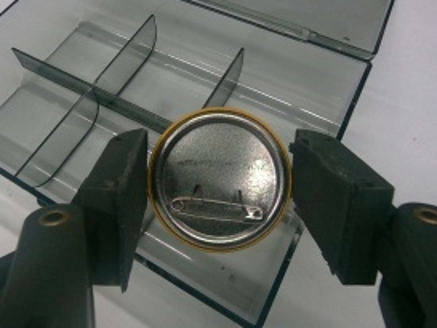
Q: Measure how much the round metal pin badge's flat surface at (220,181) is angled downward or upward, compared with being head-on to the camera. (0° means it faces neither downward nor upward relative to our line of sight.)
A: 0°.
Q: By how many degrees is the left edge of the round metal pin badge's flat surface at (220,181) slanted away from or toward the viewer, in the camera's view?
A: 1° away from the viewer.
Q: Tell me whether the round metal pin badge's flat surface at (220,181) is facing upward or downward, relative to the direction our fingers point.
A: Upward.
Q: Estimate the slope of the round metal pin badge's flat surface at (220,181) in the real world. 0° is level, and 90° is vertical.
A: 22°.
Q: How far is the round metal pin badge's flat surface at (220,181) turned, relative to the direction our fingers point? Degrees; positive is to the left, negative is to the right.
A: 7
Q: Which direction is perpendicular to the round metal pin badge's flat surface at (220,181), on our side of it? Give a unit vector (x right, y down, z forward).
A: (-0.02, -0.05, -1.00)
